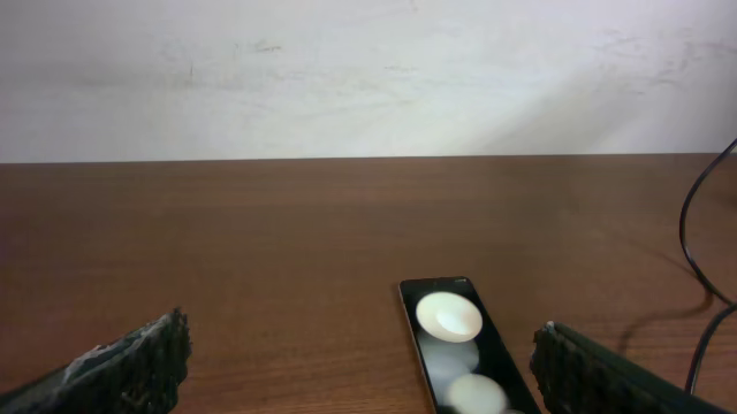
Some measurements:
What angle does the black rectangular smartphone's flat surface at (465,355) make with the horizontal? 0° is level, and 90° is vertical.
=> 2°
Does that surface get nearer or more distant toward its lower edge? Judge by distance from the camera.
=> nearer
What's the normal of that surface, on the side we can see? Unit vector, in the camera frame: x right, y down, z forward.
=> (0.05, -0.85, -0.53)
